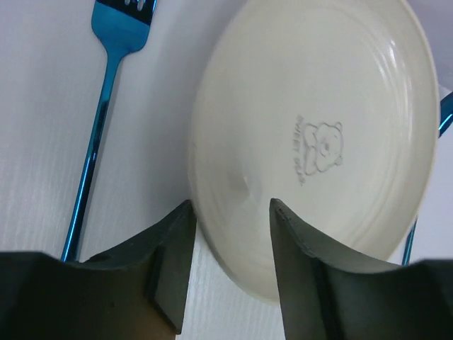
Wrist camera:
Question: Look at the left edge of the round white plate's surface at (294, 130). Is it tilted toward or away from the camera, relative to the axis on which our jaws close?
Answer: Toward

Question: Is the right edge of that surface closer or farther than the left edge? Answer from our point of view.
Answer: Farther

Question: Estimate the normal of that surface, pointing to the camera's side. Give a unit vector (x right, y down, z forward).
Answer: x=0.43, y=0.17, z=-0.89

